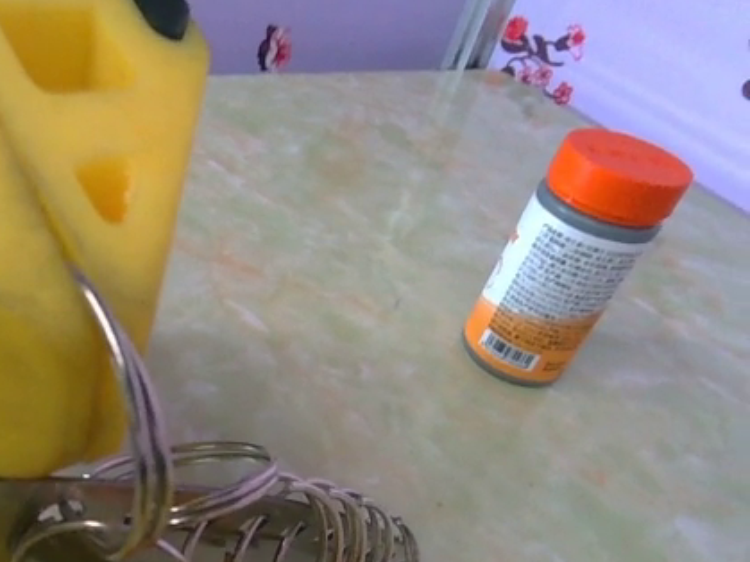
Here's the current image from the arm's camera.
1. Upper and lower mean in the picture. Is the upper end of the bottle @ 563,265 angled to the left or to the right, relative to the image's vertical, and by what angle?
33° to the right
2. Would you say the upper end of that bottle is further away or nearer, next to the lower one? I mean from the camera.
nearer
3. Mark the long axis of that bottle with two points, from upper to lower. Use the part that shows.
643,141 and 493,374
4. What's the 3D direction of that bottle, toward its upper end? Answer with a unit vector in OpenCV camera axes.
[0.32, -0.80, -0.51]
